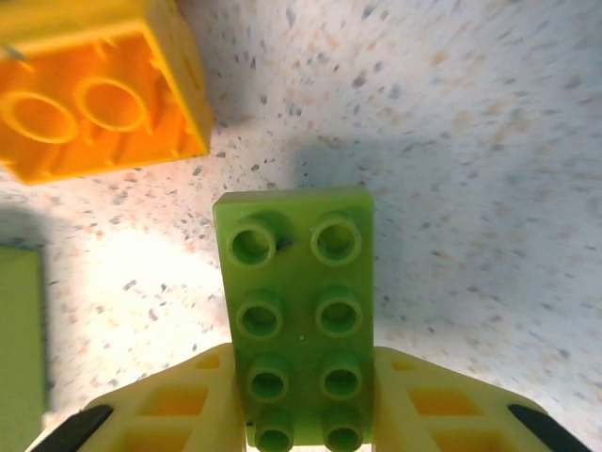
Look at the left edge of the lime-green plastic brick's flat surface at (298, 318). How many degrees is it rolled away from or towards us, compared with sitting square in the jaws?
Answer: 0 degrees.
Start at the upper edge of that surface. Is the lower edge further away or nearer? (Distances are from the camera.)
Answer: Further away.
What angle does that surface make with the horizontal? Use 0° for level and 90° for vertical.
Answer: 1 degree.
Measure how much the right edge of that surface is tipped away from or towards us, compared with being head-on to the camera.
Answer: Towards by 2 degrees.
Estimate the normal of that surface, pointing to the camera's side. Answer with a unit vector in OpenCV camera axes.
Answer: [-0.02, 0.26, -0.96]
